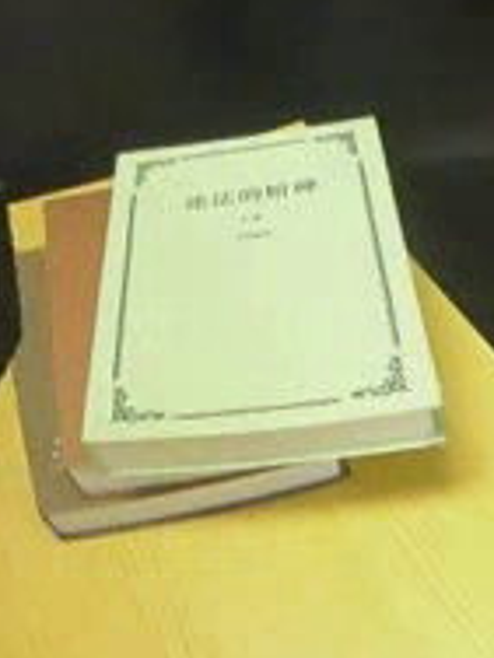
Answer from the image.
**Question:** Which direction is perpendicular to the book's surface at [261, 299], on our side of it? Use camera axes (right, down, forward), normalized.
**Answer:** x=-0.24, y=-0.49, z=-0.84

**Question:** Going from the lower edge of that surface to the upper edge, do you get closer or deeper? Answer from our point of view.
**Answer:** deeper

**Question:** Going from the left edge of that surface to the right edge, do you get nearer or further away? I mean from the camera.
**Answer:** nearer

